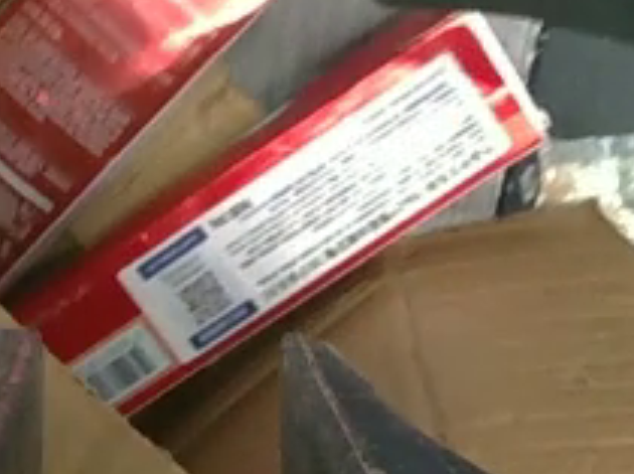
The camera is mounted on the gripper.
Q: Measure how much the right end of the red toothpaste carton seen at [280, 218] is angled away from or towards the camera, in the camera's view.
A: 7° towards
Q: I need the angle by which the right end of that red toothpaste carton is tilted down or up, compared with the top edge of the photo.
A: 36° up
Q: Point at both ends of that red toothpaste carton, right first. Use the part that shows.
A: [509, 54] and [57, 377]
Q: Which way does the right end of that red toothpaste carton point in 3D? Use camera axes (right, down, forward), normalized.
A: (0.81, -0.58, -0.11)
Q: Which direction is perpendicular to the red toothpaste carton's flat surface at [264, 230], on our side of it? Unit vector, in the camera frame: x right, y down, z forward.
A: (0.05, 0.27, -0.96)
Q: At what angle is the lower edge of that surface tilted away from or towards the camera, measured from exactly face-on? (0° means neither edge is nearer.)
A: 16° away
